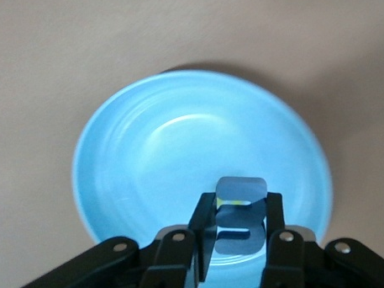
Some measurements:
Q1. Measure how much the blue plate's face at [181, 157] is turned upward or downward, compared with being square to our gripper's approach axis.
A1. 11° down

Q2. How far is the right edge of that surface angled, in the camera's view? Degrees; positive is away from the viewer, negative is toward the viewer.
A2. -18

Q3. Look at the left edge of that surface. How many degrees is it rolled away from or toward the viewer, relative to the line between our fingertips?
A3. 4° away

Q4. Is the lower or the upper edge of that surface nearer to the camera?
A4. upper

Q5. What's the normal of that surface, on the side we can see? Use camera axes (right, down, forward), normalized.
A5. x=-0.26, y=0.40, z=-0.88

